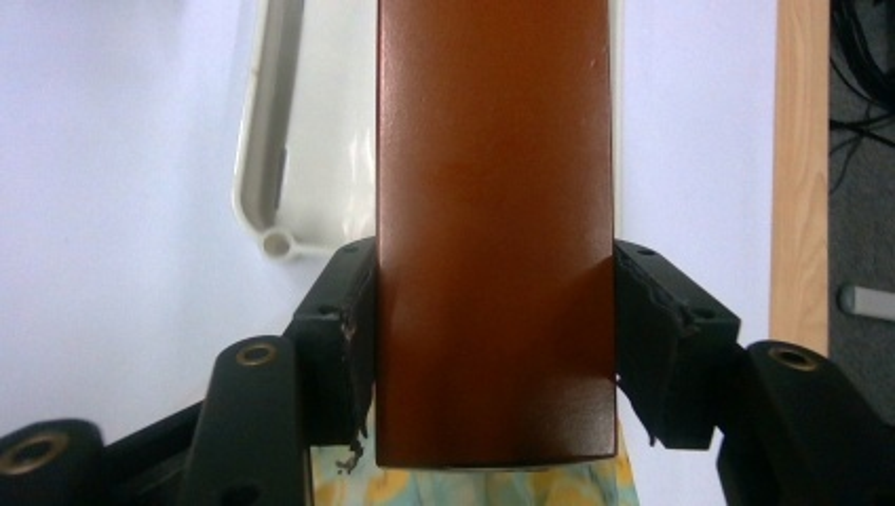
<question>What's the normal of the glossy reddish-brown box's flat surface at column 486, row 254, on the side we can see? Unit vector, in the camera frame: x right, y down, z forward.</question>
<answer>(0.01, -0.07, -1.00)</answer>
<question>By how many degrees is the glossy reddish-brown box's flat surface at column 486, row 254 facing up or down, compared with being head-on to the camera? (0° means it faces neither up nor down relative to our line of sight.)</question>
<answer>up by 4 degrees</answer>
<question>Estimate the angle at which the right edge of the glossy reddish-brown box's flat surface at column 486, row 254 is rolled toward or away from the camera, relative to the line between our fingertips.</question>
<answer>0 degrees</answer>
